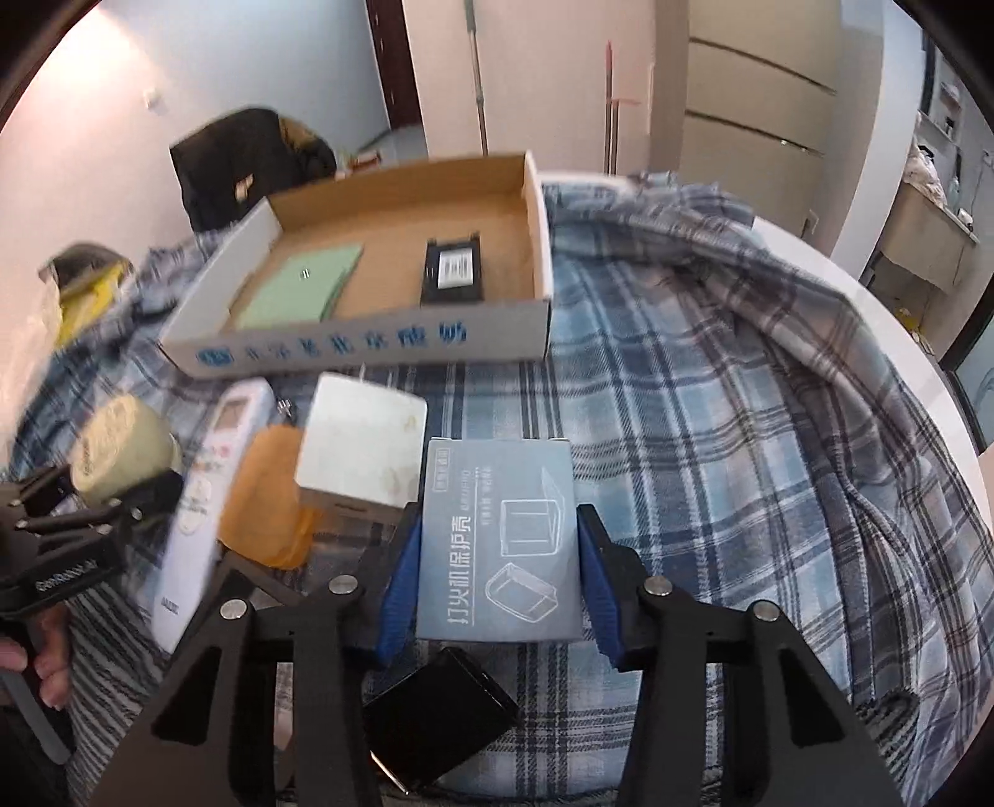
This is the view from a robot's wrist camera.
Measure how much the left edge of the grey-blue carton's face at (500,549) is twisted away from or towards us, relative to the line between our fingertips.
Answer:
1 degree away.
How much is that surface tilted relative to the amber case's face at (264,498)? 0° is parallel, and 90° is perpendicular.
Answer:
4 degrees.
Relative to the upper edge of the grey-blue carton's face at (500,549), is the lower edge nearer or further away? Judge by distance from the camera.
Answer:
Nearer.
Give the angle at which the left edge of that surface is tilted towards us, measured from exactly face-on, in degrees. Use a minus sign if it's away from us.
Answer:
0
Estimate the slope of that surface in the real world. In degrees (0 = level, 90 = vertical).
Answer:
5 degrees.
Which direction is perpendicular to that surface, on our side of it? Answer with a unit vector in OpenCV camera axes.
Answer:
[-0.01, -0.54, -0.84]
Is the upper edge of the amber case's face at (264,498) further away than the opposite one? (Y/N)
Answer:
Y
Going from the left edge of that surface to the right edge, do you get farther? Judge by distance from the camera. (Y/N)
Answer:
N
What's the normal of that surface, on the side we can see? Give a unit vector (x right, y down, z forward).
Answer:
[-0.07, -0.58, -0.81]
